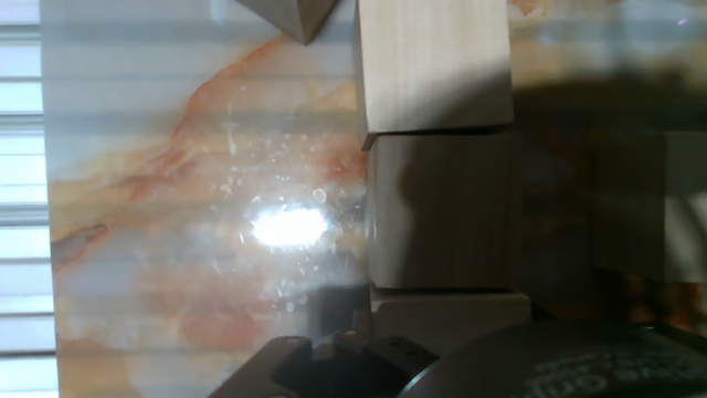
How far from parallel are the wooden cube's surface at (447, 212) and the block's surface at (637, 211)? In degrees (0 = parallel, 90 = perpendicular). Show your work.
Normal (right, down, forward): (0.00, -0.03, -1.00)
Other normal: (-1.00, -0.05, -0.01)
Result: 89 degrees

